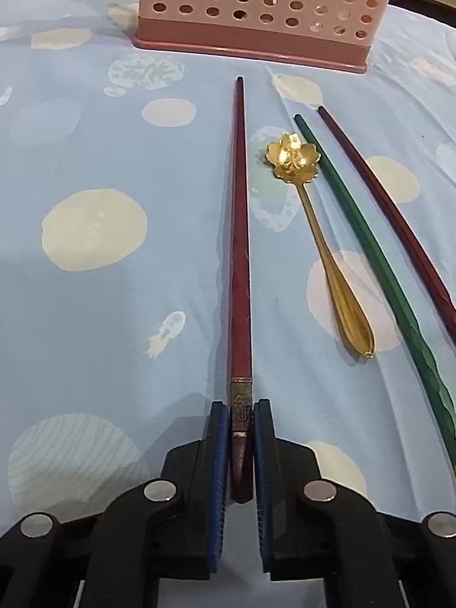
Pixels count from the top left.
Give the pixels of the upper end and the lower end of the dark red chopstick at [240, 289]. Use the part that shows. [239, 77] and [240, 502]
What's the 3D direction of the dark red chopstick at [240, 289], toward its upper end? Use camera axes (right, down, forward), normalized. [0.01, -0.85, 0.52]
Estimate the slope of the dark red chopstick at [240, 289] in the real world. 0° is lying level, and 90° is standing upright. 2°
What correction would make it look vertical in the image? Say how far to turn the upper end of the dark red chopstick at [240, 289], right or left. 0°
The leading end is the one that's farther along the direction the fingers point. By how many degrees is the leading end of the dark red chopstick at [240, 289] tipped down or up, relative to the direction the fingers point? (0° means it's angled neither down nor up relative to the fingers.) 44° up
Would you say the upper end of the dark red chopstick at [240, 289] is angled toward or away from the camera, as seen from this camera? away from the camera
